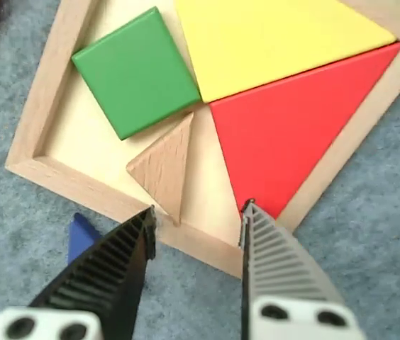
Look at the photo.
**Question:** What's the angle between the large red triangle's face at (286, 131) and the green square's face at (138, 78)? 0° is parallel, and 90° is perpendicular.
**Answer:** 1°.

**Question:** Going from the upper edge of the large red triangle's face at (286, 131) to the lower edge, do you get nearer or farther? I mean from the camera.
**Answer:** Farther.

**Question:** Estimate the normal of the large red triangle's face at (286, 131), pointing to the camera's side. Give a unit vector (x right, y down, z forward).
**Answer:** x=0.05, y=0.36, z=-0.93

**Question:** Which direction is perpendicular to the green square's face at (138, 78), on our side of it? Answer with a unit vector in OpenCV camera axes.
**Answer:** x=0.04, y=0.35, z=-0.94

